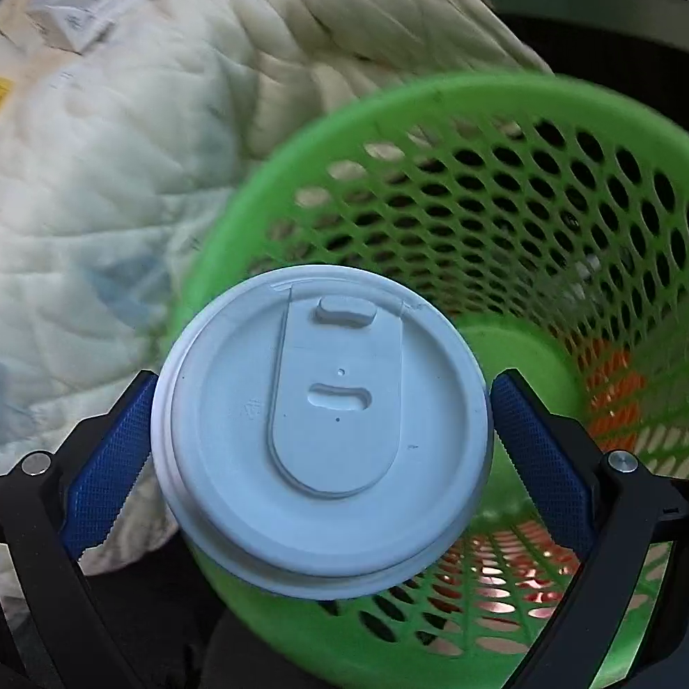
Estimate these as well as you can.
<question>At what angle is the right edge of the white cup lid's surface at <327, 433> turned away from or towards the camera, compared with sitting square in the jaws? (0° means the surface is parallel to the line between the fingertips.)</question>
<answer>away by 7°</answer>
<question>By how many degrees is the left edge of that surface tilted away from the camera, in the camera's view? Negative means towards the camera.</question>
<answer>-7</answer>
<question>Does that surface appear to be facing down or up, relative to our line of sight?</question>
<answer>up</answer>
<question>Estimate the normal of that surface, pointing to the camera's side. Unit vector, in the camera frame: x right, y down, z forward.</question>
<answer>x=0.16, y=-0.41, z=-0.90</answer>
